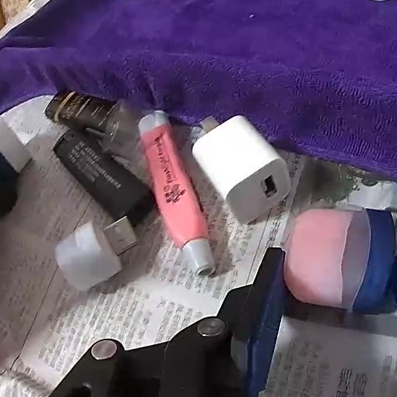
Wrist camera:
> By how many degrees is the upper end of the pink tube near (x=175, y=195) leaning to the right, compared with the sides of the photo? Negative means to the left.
-18
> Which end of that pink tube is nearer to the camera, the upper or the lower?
Lower
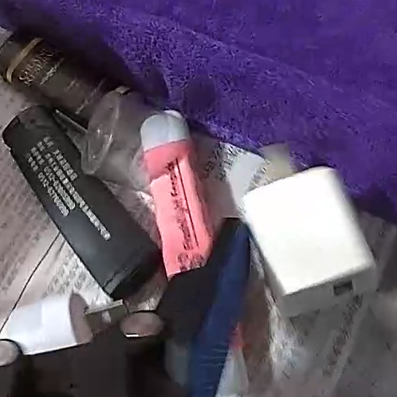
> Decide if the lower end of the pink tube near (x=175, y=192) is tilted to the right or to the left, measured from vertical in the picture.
Right
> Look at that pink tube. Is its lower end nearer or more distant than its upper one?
Nearer
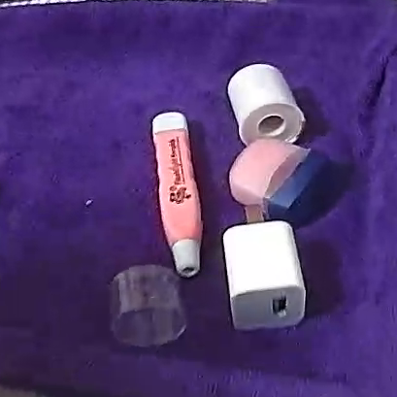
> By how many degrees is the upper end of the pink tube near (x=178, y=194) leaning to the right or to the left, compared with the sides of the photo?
Left by 8°
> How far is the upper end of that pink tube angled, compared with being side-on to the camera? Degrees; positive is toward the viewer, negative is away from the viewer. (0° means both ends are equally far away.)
-41
